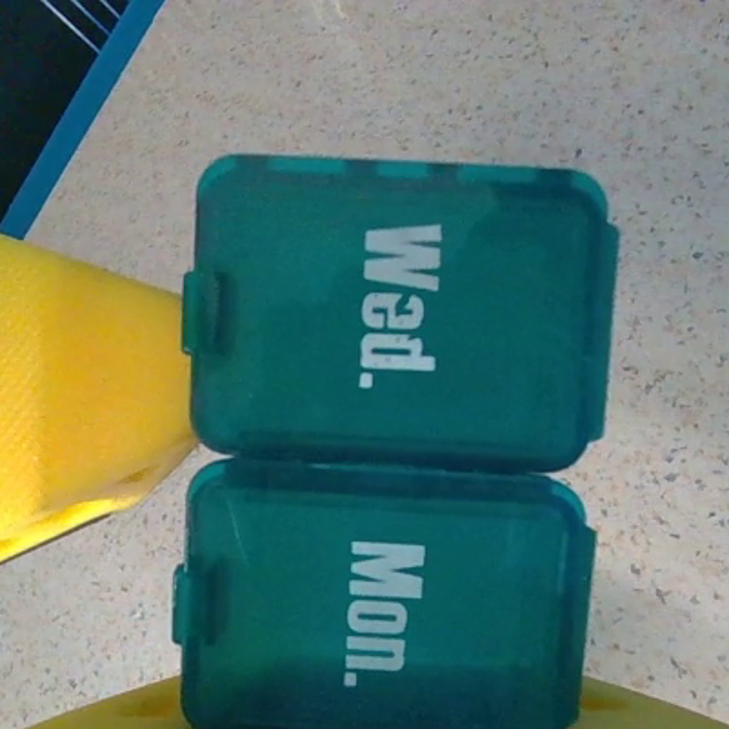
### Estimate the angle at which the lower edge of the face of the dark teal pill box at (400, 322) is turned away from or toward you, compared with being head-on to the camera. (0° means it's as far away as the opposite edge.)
toward me by 5 degrees

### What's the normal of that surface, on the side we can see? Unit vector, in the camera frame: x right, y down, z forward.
(-0.03, -0.03, -1.00)

